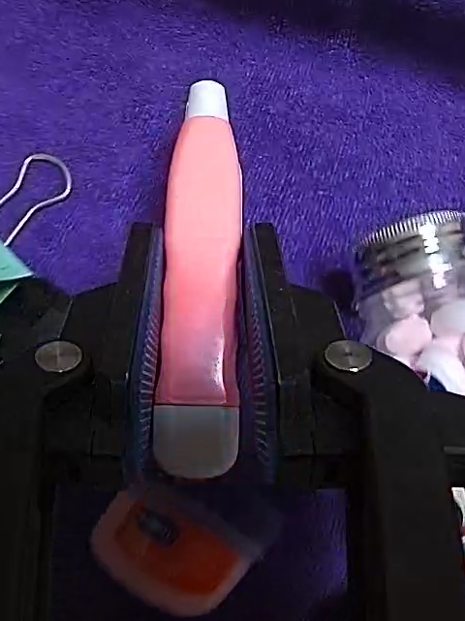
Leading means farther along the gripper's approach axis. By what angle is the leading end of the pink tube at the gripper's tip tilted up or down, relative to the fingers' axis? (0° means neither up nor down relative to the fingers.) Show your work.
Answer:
Ends: upper (207,81); lower (194,478)
Axis, lower to upper (right, down, forward): x=0.00, y=-0.94, z=0.35
Fingers: x=-0.05, y=-0.59, z=0.81
Result: 33° up
